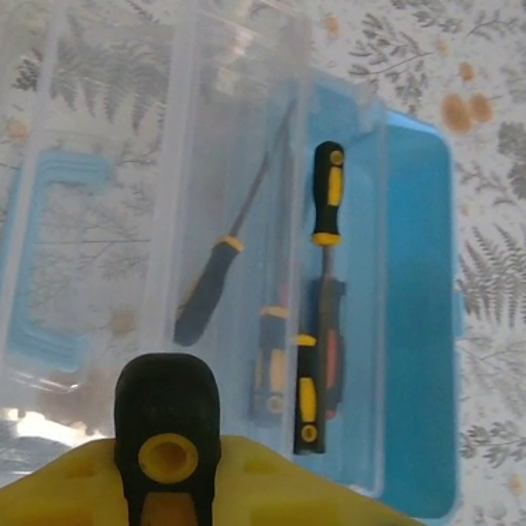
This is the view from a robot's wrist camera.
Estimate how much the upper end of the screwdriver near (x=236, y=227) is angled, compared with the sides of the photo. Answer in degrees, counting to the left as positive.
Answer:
-25
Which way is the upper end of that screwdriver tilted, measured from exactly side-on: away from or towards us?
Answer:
Away from us.
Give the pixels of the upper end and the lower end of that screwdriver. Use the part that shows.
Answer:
(x=294, y=102) and (x=181, y=345)
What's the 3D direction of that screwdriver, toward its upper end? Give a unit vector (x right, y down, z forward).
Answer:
[0.31, -0.76, 0.58]
